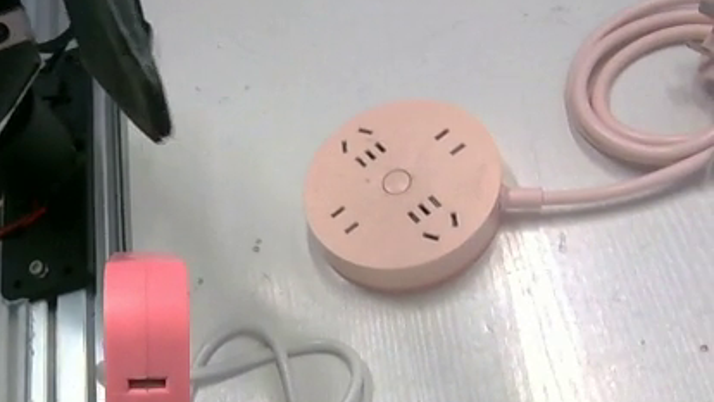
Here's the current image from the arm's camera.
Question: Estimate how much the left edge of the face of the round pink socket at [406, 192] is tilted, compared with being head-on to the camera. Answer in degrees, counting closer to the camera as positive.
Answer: -8

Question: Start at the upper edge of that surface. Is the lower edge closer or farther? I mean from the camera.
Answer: Closer

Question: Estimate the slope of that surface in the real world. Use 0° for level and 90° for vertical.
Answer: 1 degree

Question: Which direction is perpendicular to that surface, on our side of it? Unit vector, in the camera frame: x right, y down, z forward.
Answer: [-0.18, -0.48, -0.86]

